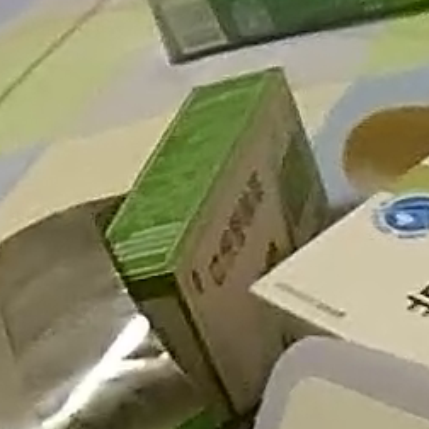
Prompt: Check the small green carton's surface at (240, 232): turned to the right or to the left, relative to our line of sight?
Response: Right.

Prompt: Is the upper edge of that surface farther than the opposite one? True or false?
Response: True.

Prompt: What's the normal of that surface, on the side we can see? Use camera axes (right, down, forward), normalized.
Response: x=0.85, y=-0.28, z=-0.46

